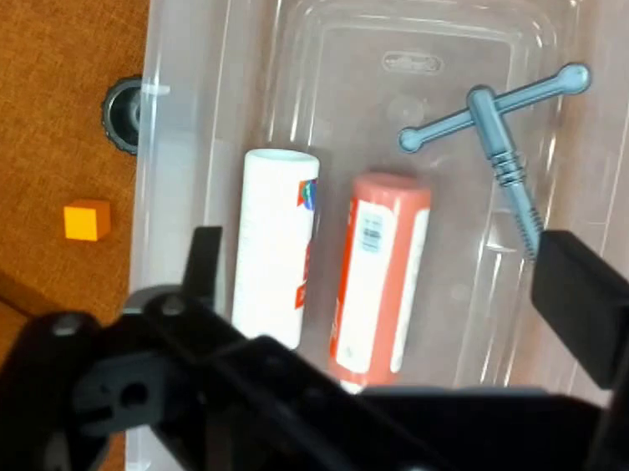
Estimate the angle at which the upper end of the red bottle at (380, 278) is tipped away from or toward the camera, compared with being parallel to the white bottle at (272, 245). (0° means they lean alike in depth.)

Toward the camera by 1°

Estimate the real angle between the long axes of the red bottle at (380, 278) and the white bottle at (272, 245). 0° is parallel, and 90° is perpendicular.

3°

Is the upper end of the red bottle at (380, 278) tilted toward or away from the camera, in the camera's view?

Toward the camera

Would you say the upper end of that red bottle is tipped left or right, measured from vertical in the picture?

Right

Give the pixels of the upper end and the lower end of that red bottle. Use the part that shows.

(399, 175) and (360, 385)

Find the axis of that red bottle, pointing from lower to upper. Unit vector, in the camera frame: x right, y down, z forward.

x=0.16, y=-0.95, z=-0.28

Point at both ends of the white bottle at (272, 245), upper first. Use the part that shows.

(281, 149) and (263, 346)

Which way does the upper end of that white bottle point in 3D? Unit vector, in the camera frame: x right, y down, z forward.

x=0.11, y=-0.96, z=-0.25

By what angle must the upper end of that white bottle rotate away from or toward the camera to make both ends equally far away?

Turn it away from the camera by 16°

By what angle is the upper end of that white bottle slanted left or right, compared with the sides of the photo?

Right by 5°

